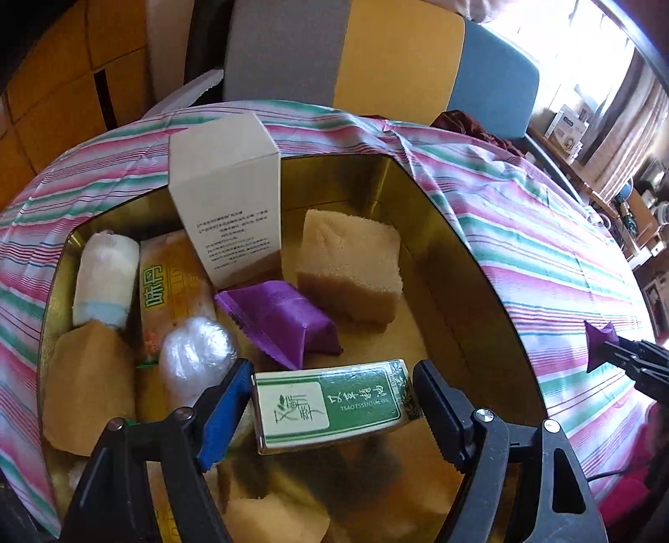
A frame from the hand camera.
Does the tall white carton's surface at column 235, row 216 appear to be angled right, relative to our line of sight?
yes
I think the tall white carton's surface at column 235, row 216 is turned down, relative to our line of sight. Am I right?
yes
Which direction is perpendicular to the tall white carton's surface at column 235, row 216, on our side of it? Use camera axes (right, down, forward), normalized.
[0.43, 0.80, -0.41]
